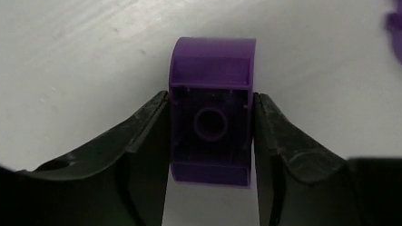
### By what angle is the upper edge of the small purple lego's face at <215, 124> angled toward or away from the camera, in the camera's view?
Toward the camera by 16°

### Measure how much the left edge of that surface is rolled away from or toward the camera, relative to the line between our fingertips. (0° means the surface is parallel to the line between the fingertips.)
Away from the camera by 3°

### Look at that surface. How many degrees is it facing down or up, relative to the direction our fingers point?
Up by 44°

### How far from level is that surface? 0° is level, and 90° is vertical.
10°

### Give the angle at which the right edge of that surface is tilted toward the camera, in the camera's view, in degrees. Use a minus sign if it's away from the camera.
5

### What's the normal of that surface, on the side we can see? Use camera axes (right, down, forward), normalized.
[-0.13, 0.25, -0.96]

